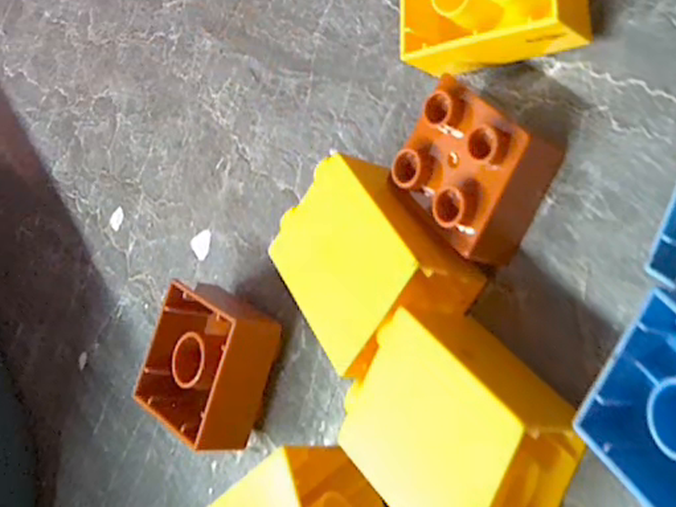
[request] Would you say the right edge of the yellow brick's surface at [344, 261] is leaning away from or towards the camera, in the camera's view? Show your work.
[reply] Normal (right, down, forward): x=-0.64, y=-0.11, z=-0.76
Result: towards
